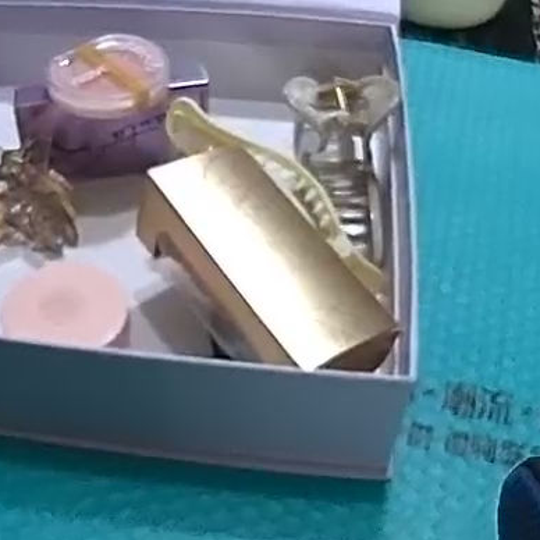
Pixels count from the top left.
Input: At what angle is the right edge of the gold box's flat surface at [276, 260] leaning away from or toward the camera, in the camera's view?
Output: 16 degrees away from the camera
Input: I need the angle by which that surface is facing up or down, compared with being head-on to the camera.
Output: 40 degrees up
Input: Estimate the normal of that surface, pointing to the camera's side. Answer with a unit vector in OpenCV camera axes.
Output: [0.21, -0.62, -0.75]
